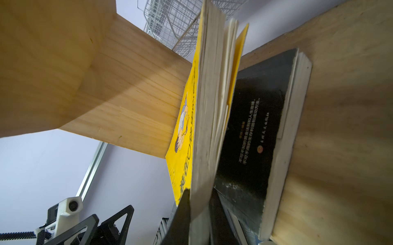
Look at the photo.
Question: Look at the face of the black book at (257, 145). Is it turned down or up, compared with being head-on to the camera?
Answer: up

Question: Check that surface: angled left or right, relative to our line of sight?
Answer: left

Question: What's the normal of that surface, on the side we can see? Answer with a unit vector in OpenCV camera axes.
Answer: (-0.85, -0.30, -0.44)

